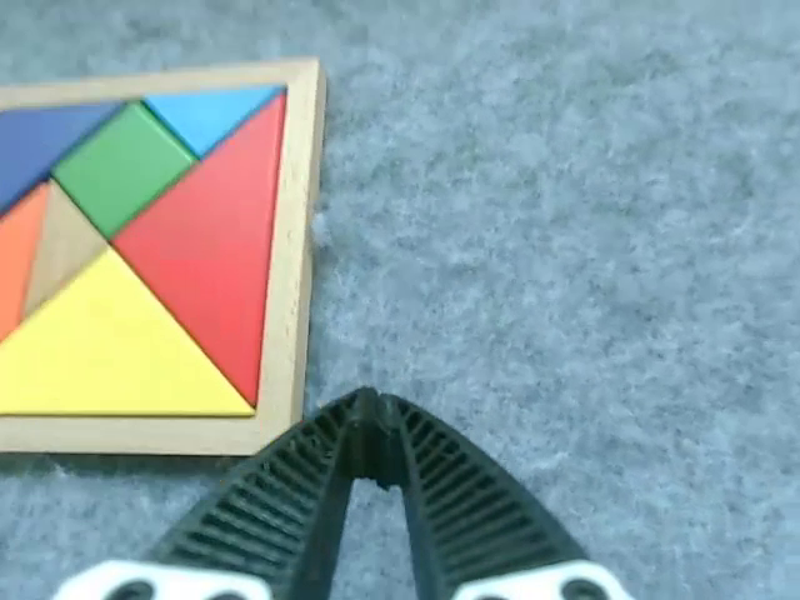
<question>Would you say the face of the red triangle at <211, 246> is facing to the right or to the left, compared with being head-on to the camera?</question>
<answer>to the left</answer>
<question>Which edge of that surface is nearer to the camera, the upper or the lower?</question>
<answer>the lower edge</answer>
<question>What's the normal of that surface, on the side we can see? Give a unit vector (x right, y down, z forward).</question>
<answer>(-0.14, -0.28, -0.95)</answer>
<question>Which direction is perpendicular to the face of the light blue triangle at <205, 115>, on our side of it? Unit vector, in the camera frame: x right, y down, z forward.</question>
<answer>(-0.17, -0.32, -0.93)</answer>
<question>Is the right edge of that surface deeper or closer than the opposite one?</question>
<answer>closer</answer>
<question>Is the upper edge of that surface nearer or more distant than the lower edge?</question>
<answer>more distant</answer>
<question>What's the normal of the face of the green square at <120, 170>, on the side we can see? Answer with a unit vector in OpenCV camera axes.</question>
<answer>(-0.17, -0.30, -0.94)</answer>
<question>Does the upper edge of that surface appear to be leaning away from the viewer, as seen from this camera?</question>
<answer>yep</answer>
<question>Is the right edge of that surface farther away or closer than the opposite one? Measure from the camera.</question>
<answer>closer</answer>
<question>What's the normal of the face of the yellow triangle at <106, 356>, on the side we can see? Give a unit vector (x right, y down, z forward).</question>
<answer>(-0.17, -0.27, -0.95)</answer>
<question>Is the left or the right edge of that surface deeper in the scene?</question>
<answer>the left edge</answer>
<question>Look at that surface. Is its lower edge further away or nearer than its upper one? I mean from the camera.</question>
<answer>nearer</answer>
